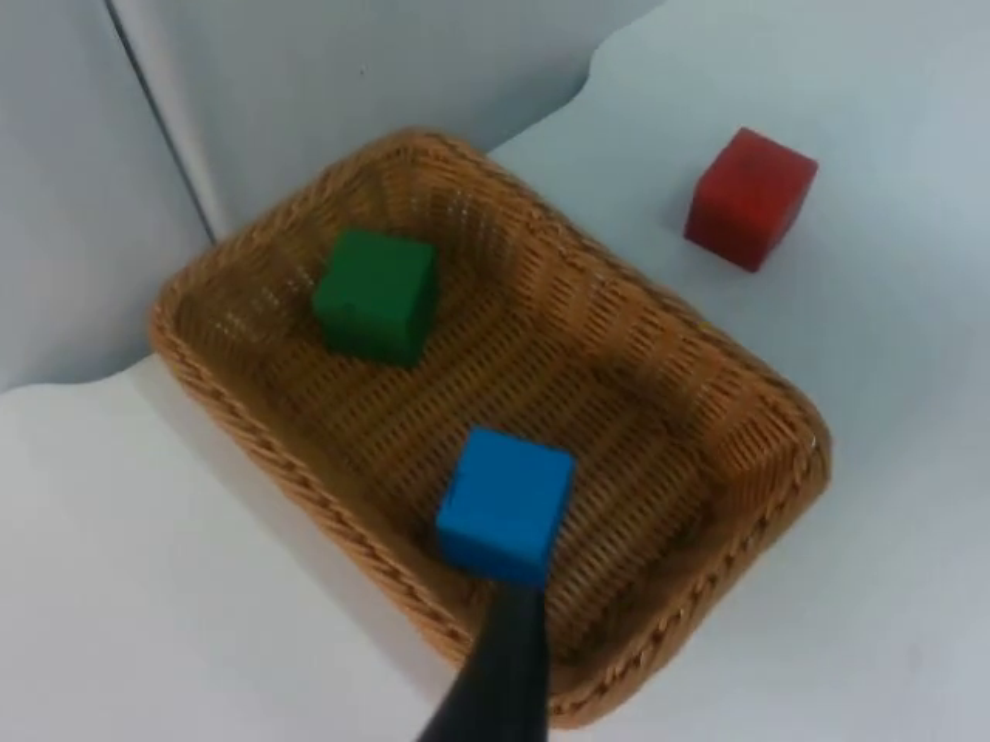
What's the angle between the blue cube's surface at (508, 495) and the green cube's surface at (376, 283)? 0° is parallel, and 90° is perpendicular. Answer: 2 deg.
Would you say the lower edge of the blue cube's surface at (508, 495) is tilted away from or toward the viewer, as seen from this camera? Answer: Toward.
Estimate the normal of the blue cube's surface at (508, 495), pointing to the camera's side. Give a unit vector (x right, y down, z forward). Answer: x=-0.03, y=-0.51, z=-0.86
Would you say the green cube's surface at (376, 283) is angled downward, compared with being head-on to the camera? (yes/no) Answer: No.
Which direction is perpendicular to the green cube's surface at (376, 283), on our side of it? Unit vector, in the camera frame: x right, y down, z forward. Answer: x=-0.03, y=-0.48, z=-0.88
